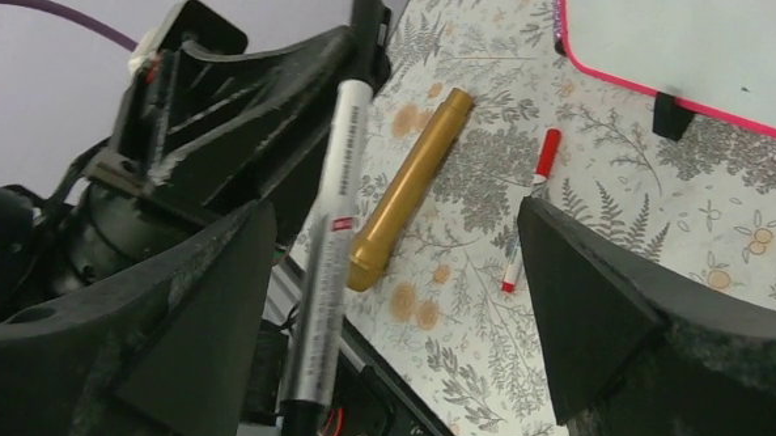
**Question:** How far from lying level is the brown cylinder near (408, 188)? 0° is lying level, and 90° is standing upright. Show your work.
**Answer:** Ends: upper (463, 91); lower (350, 288)
Axis, lower to upper (right, down, forward): (0.50, -0.86, -0.11)
Up: (-0.76, -0.30, -0.57)
Result: 3°

